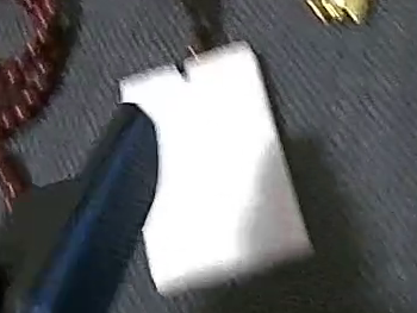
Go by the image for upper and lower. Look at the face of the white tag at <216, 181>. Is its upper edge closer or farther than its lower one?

Farther.

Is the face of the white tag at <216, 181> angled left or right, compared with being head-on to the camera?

Left.

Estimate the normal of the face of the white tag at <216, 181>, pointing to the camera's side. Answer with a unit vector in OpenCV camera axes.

x=-0.32, y=-0.39, z=-0.86

